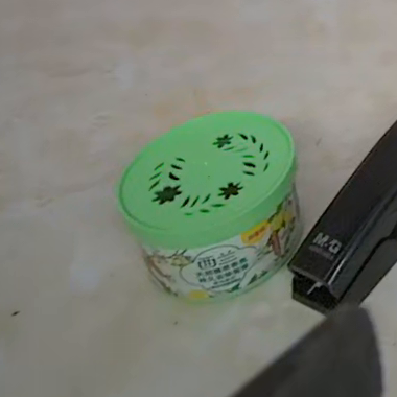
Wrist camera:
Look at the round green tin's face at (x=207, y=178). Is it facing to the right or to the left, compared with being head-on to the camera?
left
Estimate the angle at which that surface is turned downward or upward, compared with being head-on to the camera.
42 deg up
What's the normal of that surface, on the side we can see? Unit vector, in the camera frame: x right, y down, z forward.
[-0.25, -0.63, -0.73]
